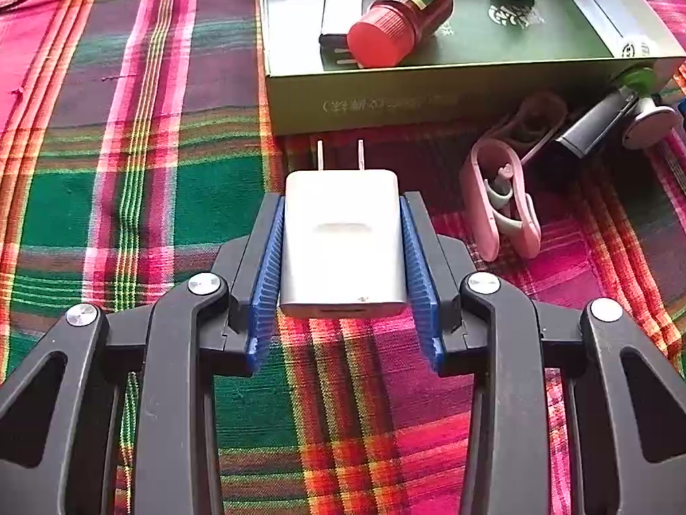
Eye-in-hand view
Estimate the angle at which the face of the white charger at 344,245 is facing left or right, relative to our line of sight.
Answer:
0°.
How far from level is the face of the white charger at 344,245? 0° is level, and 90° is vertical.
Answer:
6°.
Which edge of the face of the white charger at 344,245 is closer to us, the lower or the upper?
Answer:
Lower.
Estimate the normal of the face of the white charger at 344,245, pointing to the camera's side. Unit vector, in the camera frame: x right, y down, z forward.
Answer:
[-0.01, -0.25, -0.97]
